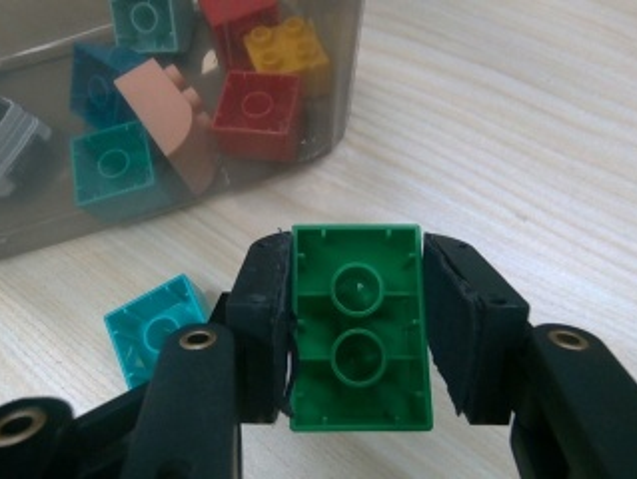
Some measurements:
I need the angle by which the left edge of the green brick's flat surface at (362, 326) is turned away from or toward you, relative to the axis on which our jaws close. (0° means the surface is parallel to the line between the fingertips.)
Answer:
away from me by 1°
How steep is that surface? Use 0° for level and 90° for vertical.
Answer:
8°
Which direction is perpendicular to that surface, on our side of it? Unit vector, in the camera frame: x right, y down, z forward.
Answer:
(-0.01, -0.27, -0.96)
